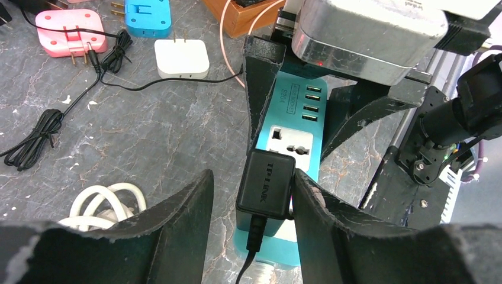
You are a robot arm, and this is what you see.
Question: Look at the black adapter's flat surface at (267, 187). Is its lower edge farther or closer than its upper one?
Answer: Closer

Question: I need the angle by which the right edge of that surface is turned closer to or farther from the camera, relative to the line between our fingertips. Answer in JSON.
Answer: {"direction": "farther", "degrees": 4}

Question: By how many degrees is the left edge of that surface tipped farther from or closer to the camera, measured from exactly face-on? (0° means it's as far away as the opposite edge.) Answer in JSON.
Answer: {"direction": "closer", "degrees": 7}

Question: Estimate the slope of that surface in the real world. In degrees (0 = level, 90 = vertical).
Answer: 13 degrees

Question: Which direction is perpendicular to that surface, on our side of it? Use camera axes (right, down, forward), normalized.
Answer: x=0.05, y=-0.34, z=-0.94

